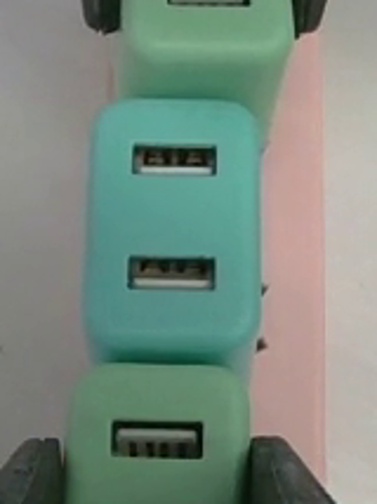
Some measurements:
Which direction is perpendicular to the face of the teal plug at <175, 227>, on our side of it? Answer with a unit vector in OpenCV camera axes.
x=0.02, y=-0.38, z=-0.92

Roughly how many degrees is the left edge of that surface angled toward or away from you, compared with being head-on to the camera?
0 degrees

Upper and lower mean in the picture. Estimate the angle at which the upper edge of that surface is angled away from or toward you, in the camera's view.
24 degrees away

